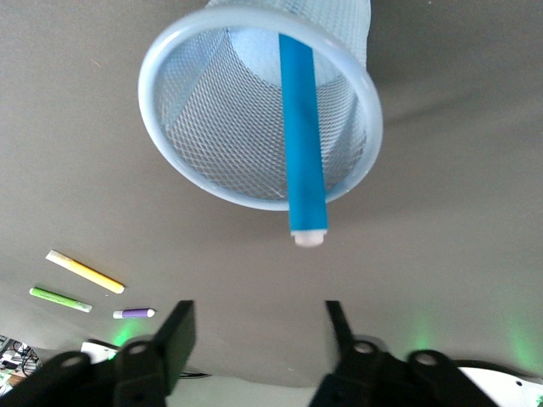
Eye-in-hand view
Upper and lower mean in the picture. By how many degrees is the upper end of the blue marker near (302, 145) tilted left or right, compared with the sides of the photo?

left by 4 degrees

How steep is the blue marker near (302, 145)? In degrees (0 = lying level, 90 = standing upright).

54 degrees

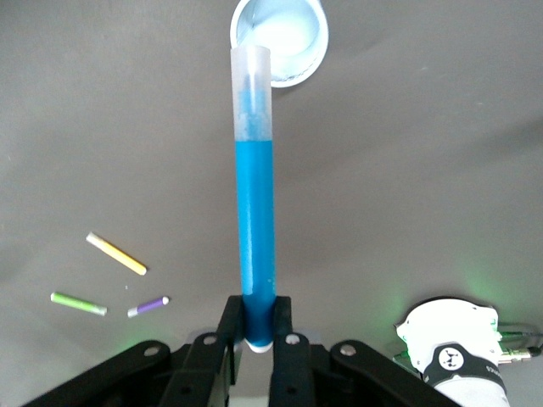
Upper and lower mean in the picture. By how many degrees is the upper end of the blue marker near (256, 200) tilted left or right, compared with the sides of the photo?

left by 2 degrees

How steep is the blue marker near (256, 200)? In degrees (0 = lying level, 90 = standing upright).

26 degrees

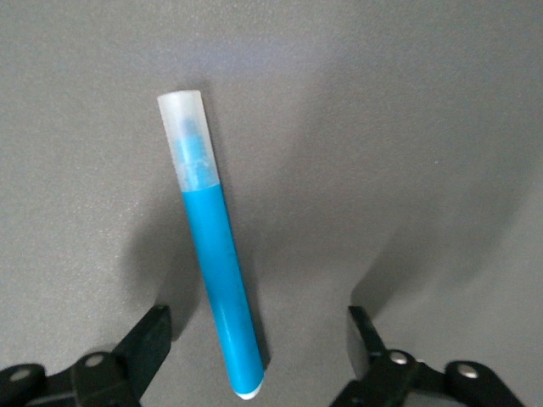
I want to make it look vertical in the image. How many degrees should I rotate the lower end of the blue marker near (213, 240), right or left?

turn it left by 13 degrees

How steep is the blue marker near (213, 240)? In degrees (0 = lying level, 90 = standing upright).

2 degrees

